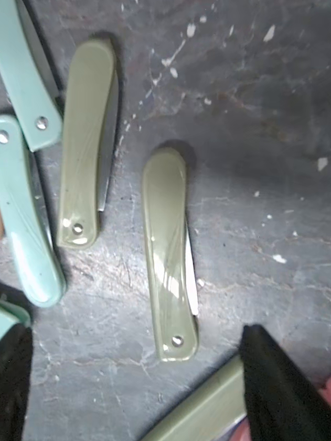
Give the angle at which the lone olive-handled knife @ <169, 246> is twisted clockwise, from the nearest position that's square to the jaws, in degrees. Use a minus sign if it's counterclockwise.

-5

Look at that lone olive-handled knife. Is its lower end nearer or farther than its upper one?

farther

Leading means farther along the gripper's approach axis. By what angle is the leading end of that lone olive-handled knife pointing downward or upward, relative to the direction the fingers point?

66 degrees up

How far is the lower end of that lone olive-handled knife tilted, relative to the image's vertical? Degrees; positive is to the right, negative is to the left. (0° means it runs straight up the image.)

4

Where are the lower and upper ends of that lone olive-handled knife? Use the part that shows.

<176, 361> and <163, 147>

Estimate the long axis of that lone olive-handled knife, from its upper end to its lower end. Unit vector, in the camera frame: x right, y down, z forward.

(0.06, 0.96, 0.26)

